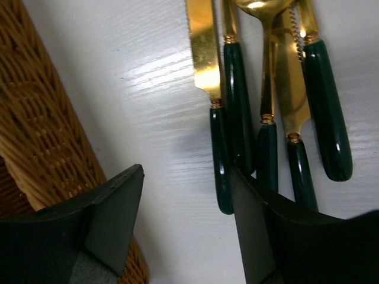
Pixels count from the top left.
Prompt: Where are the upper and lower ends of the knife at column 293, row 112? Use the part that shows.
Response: column 281, row 10 and column 303, row 210

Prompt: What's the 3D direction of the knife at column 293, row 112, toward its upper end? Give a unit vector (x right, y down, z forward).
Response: [-0.22, -0.94, -0.26]

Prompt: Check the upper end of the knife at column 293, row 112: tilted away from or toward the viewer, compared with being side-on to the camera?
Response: Toward the viewer

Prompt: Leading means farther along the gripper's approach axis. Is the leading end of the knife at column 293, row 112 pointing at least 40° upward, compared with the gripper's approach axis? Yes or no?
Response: Yes

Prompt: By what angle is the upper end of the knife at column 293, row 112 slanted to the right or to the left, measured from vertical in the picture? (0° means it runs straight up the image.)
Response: 6° to the left

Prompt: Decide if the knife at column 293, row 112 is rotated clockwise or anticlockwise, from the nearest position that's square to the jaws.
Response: Anticlockwise

